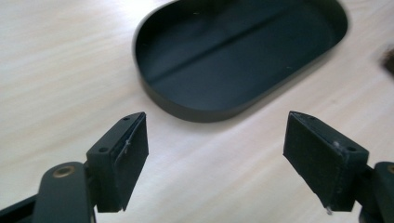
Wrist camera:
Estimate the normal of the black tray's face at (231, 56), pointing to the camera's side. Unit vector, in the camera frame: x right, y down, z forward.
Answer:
[0.10, -0.42, -0.90]
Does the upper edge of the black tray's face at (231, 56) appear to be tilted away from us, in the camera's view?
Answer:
yes
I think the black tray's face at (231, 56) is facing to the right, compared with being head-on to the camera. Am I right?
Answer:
yes
